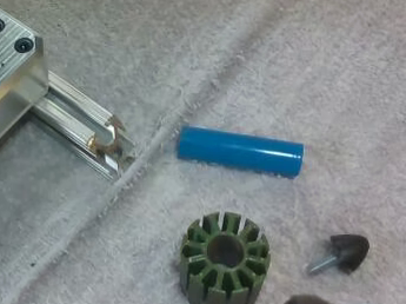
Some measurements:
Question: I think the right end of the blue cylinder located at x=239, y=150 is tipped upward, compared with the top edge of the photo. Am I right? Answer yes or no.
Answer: No.

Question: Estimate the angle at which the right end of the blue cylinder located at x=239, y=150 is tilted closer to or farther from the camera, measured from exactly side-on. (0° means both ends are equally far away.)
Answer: 0 degrees.

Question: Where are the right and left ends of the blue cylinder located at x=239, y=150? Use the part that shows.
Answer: x=302, y=160 and x=178, y=141

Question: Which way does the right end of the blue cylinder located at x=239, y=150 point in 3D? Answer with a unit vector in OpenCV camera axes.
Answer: x=0.99, y=0.16, z=-0.05

